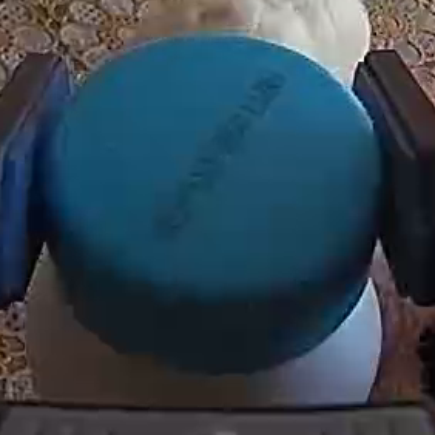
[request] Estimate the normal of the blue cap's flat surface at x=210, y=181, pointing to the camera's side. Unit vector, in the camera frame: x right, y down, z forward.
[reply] (0.05, -0.41, -0.91)
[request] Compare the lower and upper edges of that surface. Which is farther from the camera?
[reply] upper
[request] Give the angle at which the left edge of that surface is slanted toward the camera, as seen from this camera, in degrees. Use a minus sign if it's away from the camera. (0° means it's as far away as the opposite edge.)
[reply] 3
